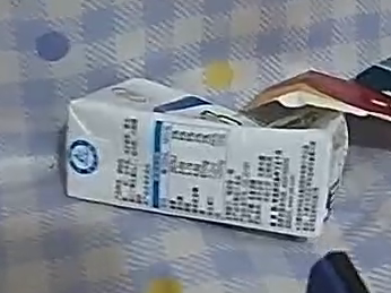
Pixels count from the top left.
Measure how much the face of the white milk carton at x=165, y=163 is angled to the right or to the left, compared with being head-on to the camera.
25 deg left
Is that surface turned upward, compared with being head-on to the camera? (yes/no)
no
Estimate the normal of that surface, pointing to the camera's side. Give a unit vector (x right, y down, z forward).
(-0.36, 0.25, -0.90)
